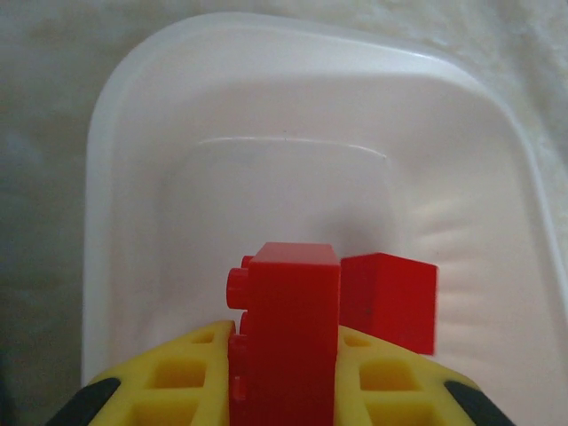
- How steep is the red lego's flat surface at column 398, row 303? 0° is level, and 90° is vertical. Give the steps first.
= Normal (right, down, forward): x=0.34, y=-0.20, z=-0.92
Up: x=0.33, y=-0.22, z=-0.92
Result: 1°
